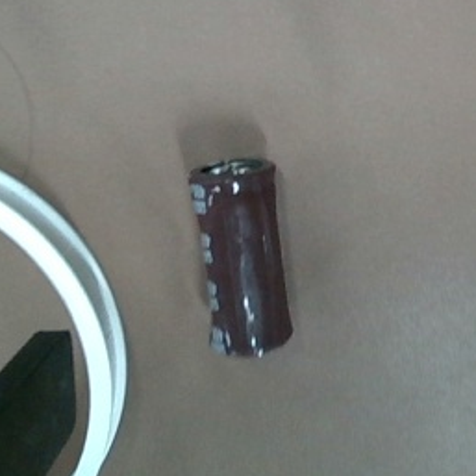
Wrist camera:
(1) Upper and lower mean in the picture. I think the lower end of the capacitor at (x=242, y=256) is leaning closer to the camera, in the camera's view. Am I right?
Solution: No.
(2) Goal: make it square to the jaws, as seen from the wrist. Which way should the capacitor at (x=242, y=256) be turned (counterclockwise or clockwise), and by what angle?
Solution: Turn it 5° CW.
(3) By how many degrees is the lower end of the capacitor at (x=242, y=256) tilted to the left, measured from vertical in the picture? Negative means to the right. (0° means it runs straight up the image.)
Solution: -8
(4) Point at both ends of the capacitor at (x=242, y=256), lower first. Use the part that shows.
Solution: (x=256, y=357) and (x=229, y=160)
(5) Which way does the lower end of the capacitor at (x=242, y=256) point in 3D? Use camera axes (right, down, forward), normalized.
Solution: [0.14, 0.95, 0.29]
